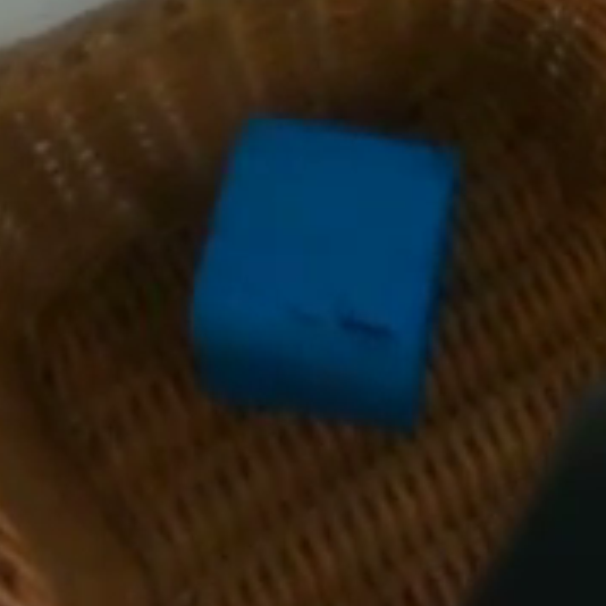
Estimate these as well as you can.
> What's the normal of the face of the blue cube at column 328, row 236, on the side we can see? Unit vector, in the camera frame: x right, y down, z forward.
x=-0.06, y=-0.41, z=-0.91
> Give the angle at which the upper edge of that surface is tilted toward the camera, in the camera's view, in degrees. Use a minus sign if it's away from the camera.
-26
